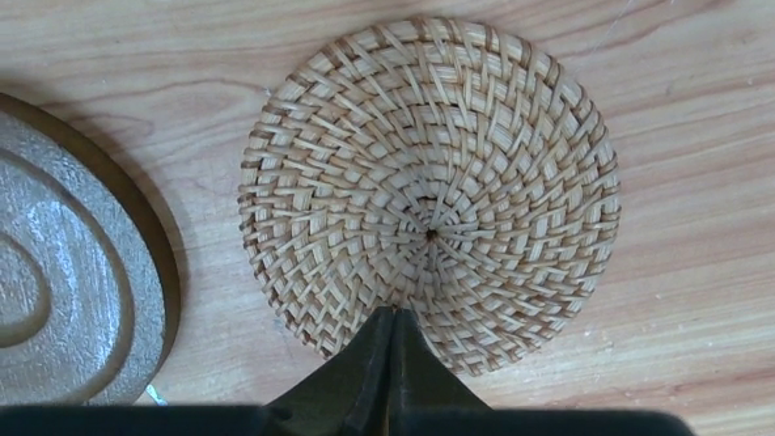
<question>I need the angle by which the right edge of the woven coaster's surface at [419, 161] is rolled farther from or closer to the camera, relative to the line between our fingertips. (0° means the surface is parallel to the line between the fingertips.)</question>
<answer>farther from the camera by 3 degrees</answer>
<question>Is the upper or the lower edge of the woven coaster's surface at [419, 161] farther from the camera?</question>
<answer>the lower edge</answer>
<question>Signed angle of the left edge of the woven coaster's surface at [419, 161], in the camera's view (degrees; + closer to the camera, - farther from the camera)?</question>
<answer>4</answer>
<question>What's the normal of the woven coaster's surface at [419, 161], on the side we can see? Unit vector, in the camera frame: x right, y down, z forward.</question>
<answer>[0.01, 0.32, -0.95]</answer>
